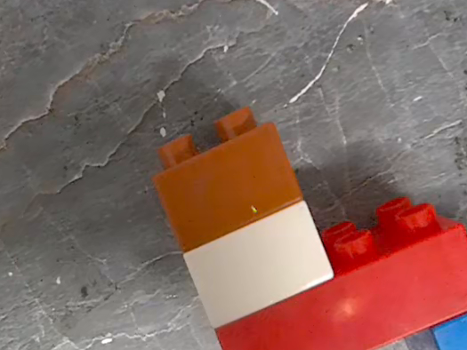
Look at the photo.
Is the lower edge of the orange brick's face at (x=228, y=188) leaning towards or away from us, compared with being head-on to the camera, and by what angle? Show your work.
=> Normal (right, down, forward): [0.04, 0.03, -1.00]
Result: 3° away
